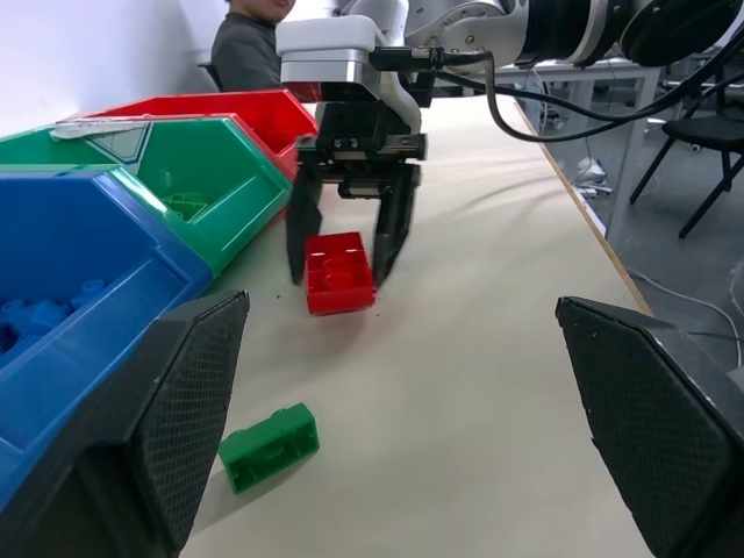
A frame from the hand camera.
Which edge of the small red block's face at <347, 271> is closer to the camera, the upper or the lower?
Lower.
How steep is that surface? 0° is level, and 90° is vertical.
11 degrees.
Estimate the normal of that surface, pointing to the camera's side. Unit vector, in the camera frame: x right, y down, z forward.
(-0.08, -0.73, -0.67)
